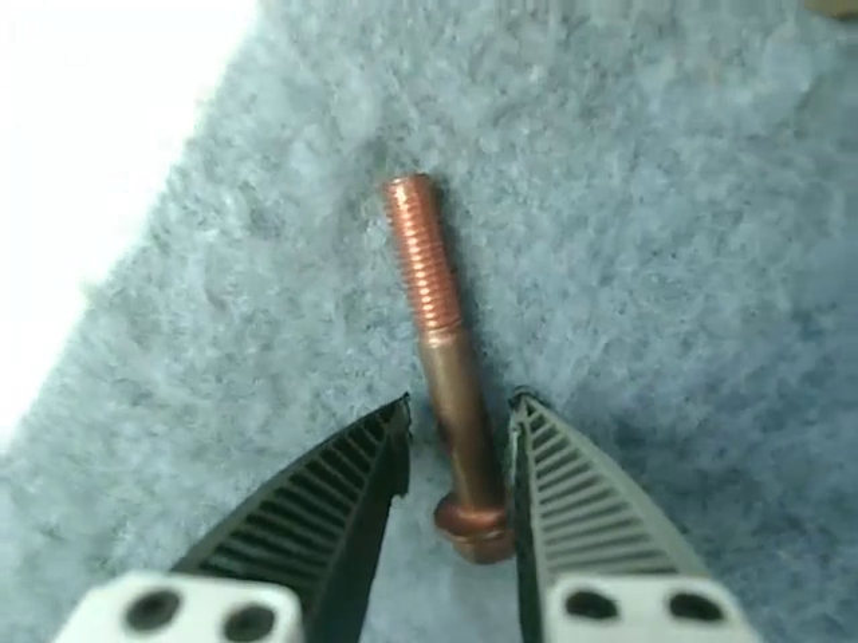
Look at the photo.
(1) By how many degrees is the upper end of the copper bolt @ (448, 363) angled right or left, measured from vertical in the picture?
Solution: left by 12°
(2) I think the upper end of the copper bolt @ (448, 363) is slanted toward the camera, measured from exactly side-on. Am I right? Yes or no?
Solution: yes
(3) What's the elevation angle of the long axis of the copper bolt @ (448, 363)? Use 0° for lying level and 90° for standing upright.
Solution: 6°
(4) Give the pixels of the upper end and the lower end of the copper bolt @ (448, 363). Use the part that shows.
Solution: (409, 174) and (490, 562)
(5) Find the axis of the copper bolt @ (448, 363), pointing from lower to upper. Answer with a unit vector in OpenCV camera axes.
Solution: x=-0.20, y=-0.95, z=-0.22
